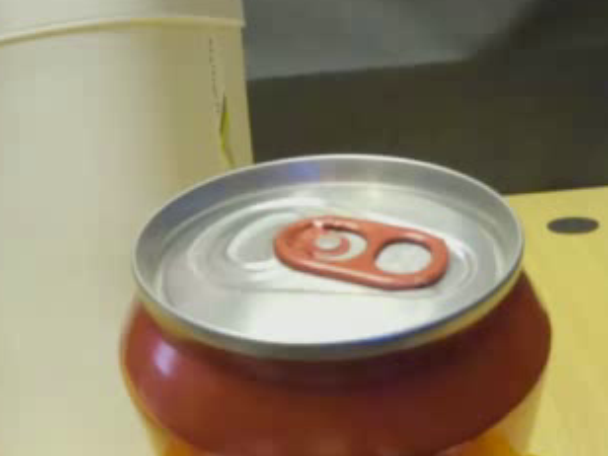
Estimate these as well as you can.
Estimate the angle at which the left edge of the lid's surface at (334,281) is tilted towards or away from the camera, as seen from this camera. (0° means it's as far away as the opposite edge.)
Away by 8°.
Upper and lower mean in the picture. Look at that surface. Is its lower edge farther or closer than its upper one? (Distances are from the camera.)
Closer.
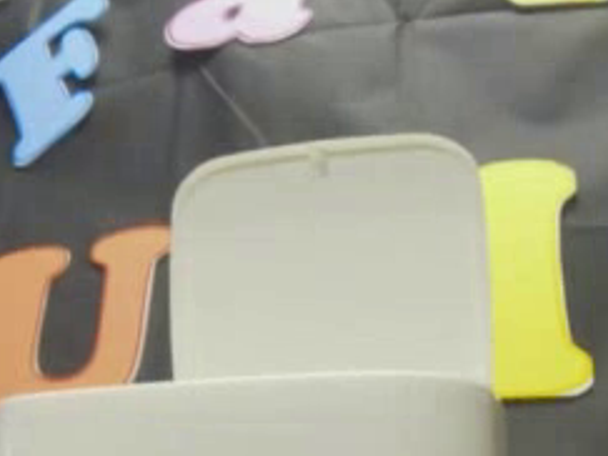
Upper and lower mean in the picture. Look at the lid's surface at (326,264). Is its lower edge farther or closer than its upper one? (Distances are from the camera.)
Closer.
